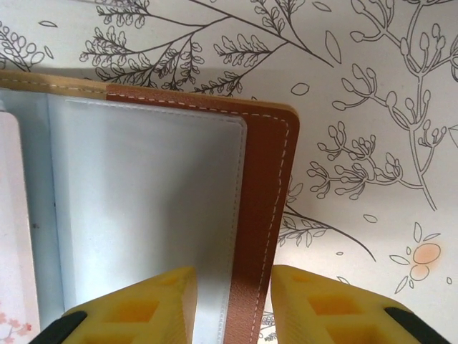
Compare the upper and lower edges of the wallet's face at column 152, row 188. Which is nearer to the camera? Upper
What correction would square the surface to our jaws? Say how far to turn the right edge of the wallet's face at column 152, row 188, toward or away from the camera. Turn it 4° away from the camera
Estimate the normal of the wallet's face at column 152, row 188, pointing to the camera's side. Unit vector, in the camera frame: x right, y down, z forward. x=-0.06, y=0.34, z=-0.94
